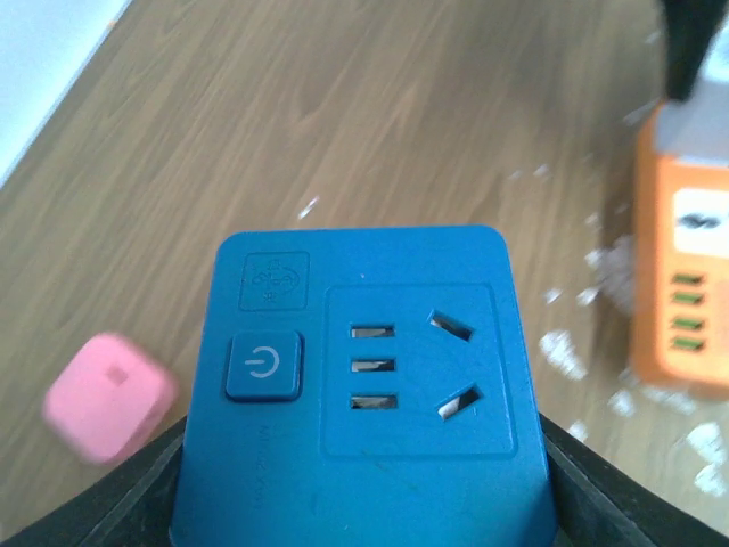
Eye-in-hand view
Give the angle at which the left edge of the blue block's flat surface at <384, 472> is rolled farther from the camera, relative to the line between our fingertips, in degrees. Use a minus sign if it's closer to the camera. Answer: 1
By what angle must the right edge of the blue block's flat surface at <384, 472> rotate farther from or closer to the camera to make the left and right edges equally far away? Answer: 0 degrees
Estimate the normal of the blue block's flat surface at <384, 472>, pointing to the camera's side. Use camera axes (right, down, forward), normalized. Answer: x=-0.03, y=-0.48, z=-0.87
